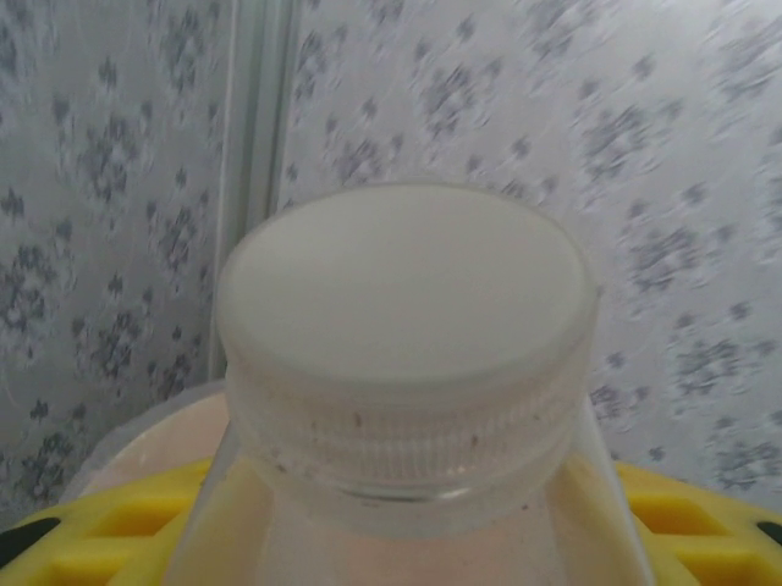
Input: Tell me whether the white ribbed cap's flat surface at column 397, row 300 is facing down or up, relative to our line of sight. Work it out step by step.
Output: Normal (right, down, forward): x=-0.01, y=-0.75, z=-0.66
Result: up
